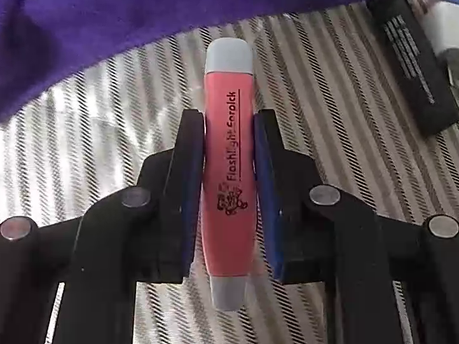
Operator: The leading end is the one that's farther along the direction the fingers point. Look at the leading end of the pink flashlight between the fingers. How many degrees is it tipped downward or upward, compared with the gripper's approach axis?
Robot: 47 degrees up
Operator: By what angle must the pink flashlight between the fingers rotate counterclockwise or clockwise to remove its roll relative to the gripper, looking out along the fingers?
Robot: 0 degrees
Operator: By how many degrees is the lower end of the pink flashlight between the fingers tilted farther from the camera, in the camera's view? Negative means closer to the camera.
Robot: -6
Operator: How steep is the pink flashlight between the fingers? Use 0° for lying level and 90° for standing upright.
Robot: 7 degrees
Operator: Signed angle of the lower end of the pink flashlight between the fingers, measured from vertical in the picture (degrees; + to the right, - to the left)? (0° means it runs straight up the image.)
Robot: 0
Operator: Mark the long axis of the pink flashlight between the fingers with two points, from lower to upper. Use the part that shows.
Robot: 228,311 and 227,37
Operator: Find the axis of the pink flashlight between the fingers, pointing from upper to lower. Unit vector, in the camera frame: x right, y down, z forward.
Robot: [0.01, 0.99, -0.10]
